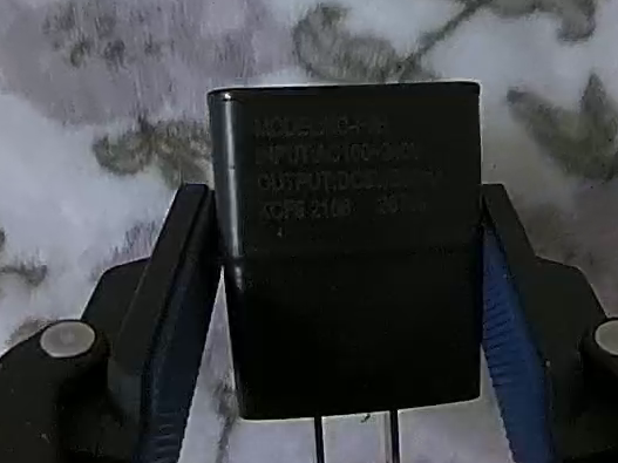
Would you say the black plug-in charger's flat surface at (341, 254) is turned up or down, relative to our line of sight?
down
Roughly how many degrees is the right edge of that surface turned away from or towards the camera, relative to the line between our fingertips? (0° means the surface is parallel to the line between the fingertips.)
5 deg away from the camera
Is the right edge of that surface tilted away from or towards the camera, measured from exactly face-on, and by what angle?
6 deg away from the camera
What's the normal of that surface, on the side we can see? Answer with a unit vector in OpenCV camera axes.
[0.06, 0.17, -0.98]
